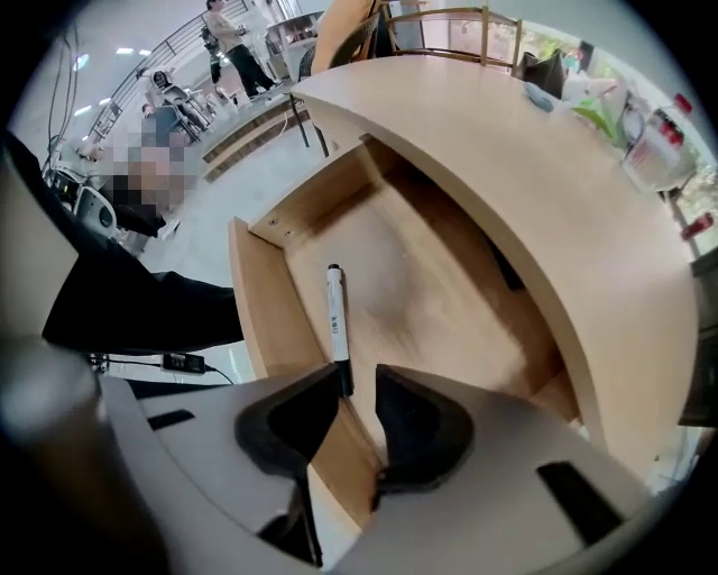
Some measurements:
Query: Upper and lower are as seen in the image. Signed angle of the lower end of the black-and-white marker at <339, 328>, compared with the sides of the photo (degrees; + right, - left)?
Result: 7
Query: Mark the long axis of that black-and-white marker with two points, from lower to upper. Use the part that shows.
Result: <348, 397> and <332, 264>
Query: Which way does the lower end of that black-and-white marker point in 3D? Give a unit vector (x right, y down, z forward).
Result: (0.13, 0.97, -0.20)
